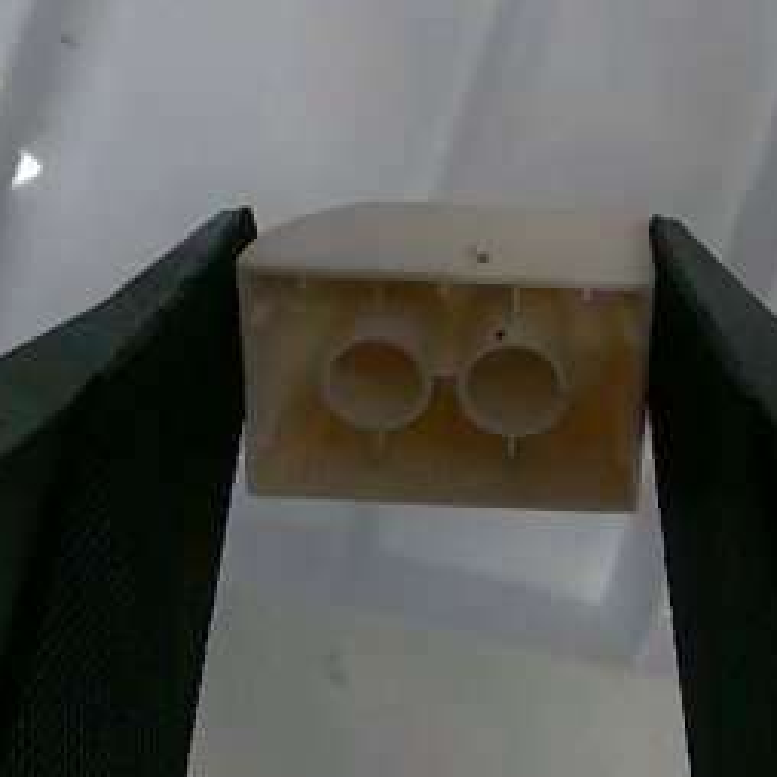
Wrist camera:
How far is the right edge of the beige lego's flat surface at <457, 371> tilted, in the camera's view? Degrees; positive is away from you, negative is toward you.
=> -3
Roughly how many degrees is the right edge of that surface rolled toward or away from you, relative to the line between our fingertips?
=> 1 degree toward
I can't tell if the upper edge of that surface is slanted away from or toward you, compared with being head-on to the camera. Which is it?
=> Toward
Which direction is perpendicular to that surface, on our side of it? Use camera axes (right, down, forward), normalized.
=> (-0.11, 0.33, -0.94)
